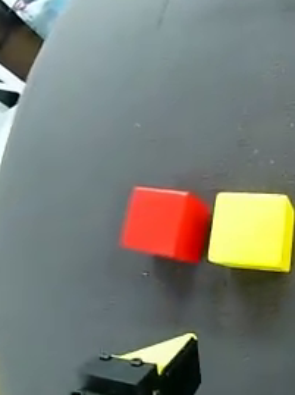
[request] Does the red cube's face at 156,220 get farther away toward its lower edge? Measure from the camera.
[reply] no
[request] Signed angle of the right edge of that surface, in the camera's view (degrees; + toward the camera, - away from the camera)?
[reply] 29
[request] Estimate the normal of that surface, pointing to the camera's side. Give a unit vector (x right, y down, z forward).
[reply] (-0.49, -0.33, -0.81)
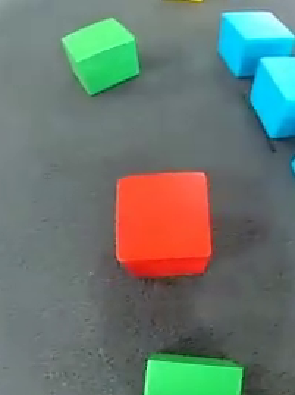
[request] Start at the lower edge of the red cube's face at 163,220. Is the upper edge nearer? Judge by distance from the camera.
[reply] no
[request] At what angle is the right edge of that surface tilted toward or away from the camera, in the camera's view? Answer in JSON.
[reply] {"direction": "toward", "degrees": 5}
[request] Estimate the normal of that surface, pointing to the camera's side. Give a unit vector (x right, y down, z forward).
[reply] (-0.13, -0.42, -0.90)
